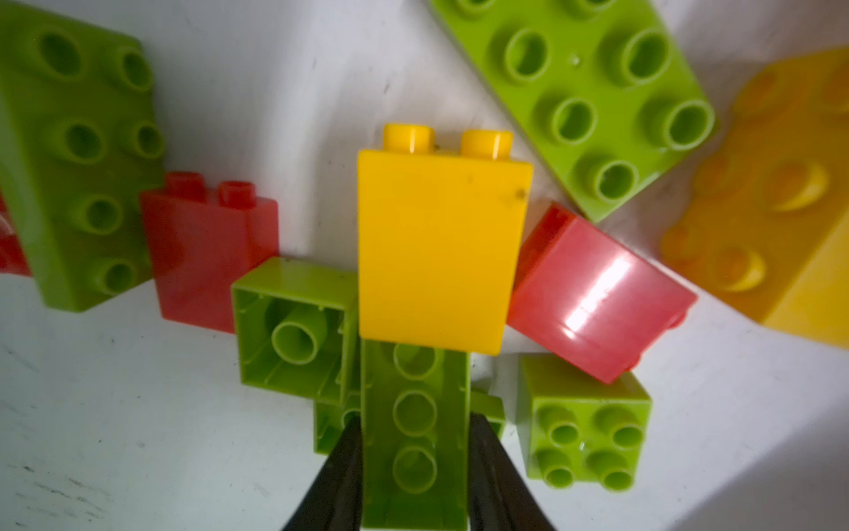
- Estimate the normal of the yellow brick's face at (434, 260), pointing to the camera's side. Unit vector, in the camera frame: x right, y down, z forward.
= (-0.10, 0.35, -0.93)
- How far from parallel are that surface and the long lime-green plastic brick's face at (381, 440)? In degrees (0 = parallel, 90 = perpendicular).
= 15 degrees
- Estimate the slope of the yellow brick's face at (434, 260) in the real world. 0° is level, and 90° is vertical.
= 2 degrees
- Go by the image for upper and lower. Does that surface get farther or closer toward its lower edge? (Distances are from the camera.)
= farther
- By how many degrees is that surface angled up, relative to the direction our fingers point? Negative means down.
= 7
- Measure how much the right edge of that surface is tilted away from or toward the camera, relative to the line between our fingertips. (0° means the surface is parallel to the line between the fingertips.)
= 7 degrees toward
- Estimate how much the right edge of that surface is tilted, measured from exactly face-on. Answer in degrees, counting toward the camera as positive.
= 4
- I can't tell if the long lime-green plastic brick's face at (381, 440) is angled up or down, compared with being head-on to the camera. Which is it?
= down
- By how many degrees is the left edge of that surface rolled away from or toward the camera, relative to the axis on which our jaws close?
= 2 degrees away
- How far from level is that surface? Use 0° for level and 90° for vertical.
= 17 degrees
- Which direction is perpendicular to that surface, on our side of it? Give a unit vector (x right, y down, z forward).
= (0.00, 0.11, -0.99)
